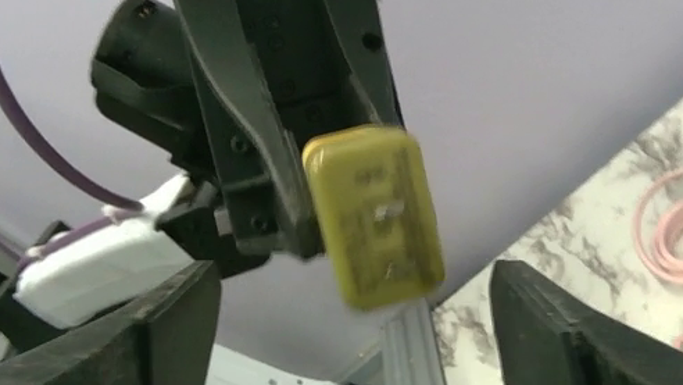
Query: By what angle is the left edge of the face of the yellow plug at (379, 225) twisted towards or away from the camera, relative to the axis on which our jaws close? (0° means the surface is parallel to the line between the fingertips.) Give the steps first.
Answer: Normal (right, down, forward): [0.12, 0.06, -0.99]
Line between the fingertips: [1.00, -0.01, -0.06]
Result: 10 degrees towards the camera
